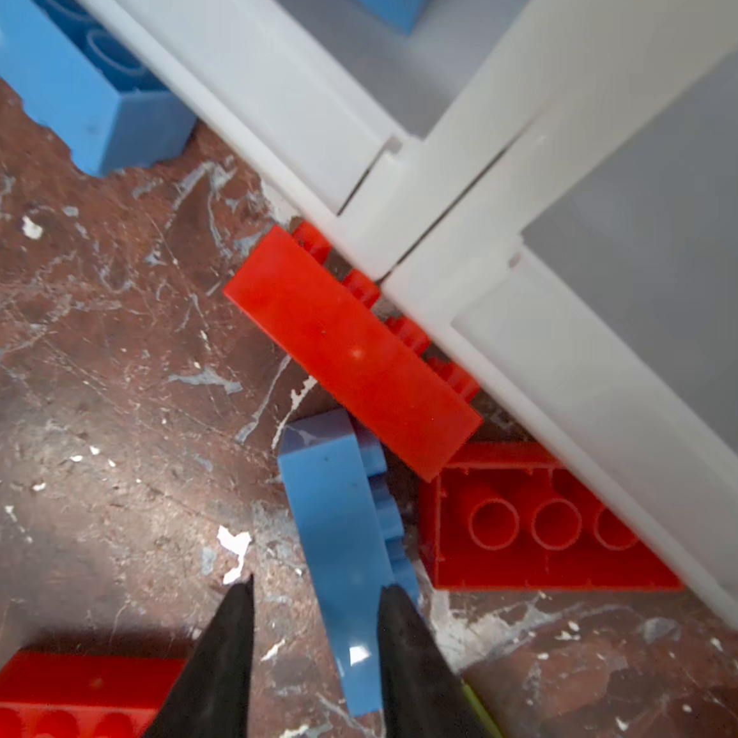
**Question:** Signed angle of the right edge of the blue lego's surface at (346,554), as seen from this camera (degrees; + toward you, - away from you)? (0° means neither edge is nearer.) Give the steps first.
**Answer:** Normal (right, down, forward): (0.10, 0.12, -0.99)
Result: -3

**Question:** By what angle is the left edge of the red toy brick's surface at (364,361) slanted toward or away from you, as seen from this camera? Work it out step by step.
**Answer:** Normal (right, down, forward): (0.12, 0.11, -0.99)
Result: 6 degrees toward

